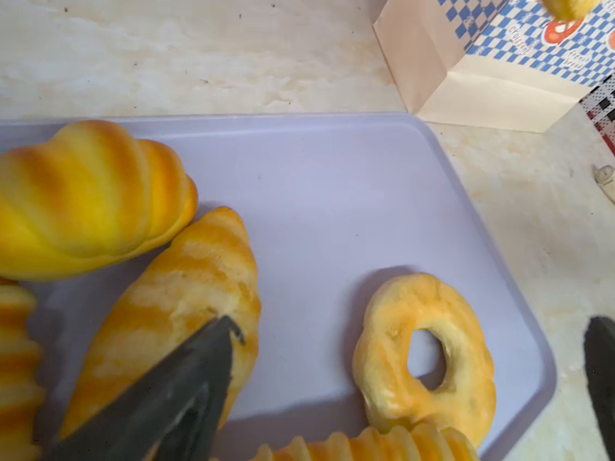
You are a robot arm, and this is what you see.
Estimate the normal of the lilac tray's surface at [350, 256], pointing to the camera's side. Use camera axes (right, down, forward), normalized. x=0.34, y=-0.42, z=-0.84
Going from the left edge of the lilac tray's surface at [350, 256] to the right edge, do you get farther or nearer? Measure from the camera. Farther.
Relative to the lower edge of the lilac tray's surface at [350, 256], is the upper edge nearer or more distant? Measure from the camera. More distant.
